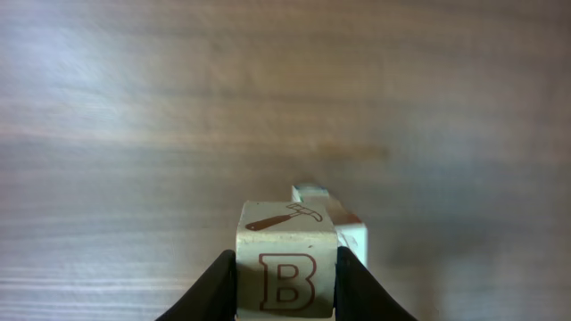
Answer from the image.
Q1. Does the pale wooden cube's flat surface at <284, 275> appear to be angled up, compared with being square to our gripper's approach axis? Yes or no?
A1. yes

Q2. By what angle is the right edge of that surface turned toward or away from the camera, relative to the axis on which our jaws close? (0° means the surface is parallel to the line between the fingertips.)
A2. 2 degrees away from the camera

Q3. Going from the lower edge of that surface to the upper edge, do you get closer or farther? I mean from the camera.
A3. closer

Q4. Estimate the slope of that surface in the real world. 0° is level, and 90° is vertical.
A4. 6 degrees

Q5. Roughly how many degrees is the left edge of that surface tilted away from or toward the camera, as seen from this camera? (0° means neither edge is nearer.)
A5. 2 degrees toward the camera

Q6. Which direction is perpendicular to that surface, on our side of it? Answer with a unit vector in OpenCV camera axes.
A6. [0.04, 0.13, -0.99]

